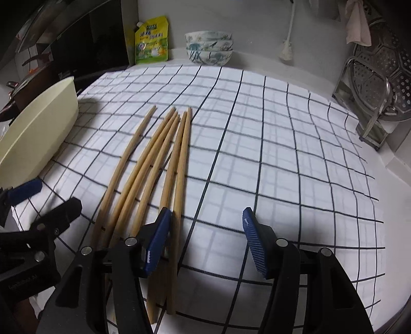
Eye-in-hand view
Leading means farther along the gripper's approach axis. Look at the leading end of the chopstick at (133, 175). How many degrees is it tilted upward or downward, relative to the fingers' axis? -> Upward by 41°.
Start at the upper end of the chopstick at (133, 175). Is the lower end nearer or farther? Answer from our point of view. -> Nearer.
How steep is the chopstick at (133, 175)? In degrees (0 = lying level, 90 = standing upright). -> 0°.
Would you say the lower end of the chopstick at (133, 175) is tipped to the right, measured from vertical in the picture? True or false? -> False.
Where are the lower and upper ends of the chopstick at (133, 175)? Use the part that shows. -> (103, 247) and (174, 107)
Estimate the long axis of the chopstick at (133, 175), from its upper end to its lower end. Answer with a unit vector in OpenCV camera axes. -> x=-0.22, y=0.78, z=-0.59
